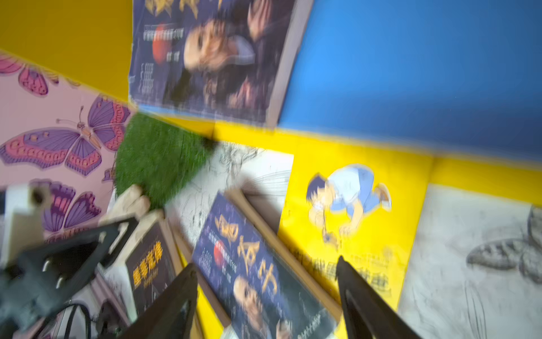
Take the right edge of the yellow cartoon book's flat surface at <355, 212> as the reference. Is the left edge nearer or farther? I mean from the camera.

farther

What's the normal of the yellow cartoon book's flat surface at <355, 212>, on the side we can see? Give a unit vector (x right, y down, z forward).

(-0.54, -0.08, -0.84)

